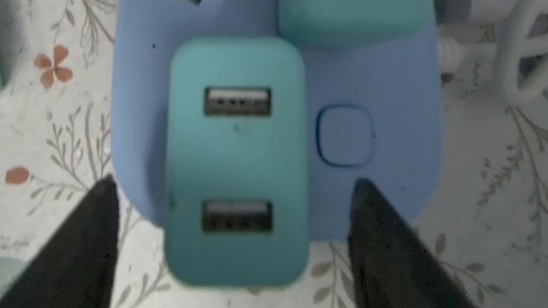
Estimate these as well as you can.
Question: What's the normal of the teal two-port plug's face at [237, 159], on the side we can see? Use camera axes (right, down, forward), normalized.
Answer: [0.09, 0.15, -0.98]

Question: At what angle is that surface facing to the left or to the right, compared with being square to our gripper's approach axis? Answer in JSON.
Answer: {"direction": "left", "degrees": 1}

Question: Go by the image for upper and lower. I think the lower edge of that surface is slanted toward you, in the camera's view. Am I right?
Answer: No.

